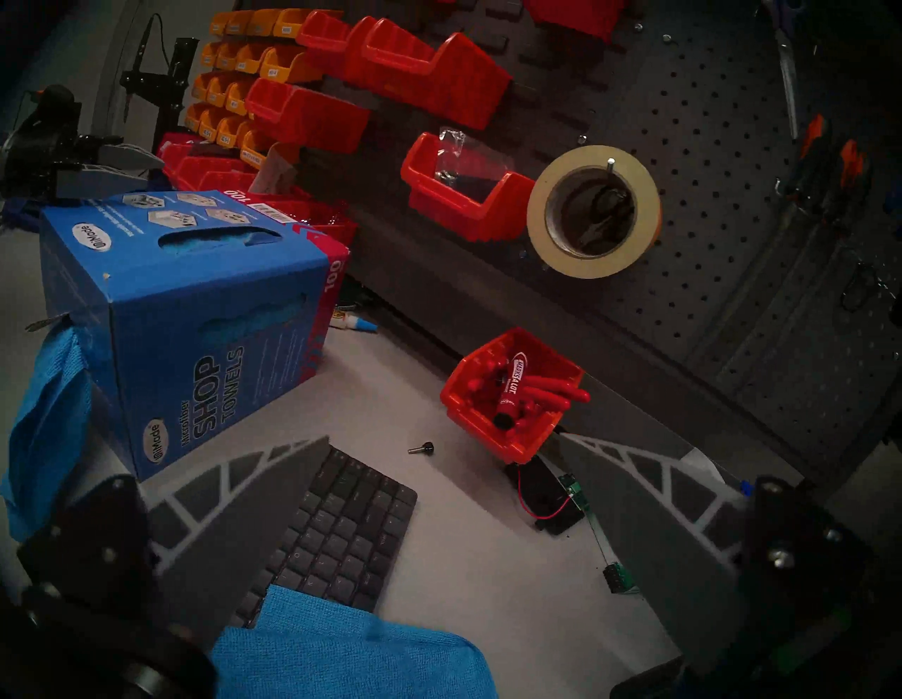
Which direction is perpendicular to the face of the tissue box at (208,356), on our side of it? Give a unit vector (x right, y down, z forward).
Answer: x=0.84, y=0.51, z=-0.16
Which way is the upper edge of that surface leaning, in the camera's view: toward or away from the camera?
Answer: Toward the camera.
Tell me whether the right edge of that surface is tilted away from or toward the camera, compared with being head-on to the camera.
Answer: Away from the camera.
